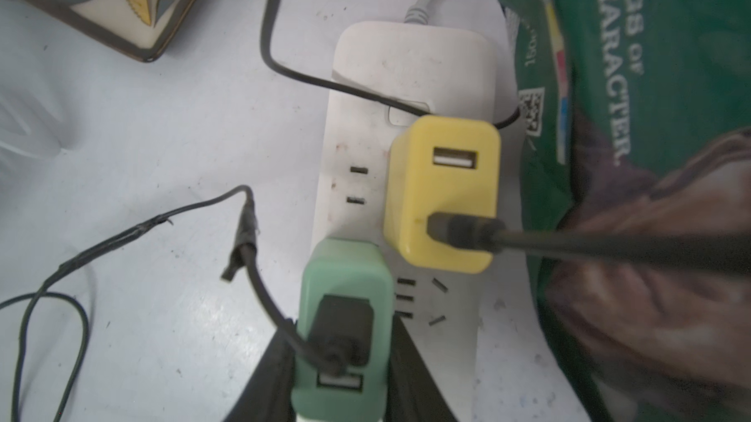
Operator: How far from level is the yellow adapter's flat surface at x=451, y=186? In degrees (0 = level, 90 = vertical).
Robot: 7 degrees.
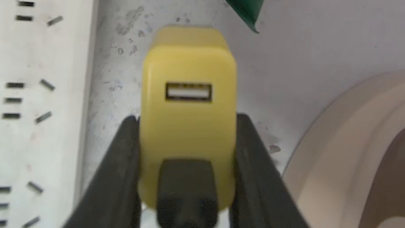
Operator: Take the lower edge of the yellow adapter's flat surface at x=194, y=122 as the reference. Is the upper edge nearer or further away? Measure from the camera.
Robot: Nearer.
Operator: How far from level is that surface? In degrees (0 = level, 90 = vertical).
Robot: 10 degrees.
